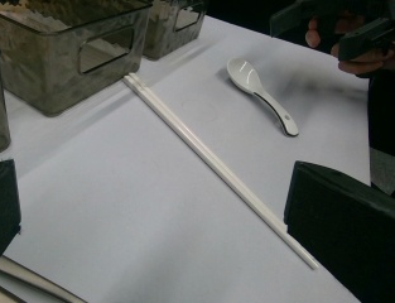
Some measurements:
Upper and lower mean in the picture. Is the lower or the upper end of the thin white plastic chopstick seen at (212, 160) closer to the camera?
lower
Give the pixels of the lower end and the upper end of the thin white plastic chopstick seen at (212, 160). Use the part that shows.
(317, 267) and (127, 74)
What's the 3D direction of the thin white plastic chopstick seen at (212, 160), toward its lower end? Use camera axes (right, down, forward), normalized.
[0.62, 0.66, -0.42]
